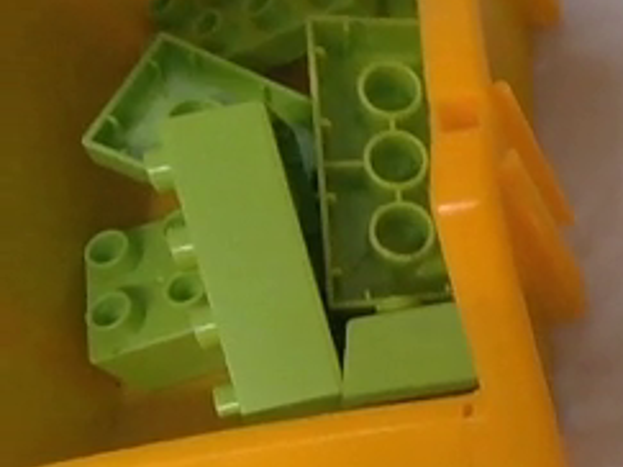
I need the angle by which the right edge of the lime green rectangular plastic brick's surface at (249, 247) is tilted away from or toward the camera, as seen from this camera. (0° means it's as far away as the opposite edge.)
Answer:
Toward by 22 deg.
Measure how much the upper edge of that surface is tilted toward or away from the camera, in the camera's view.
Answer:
Away by 3 deg.
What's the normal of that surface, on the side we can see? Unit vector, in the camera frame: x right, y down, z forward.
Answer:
[-0.33, -0.07, -0.94]
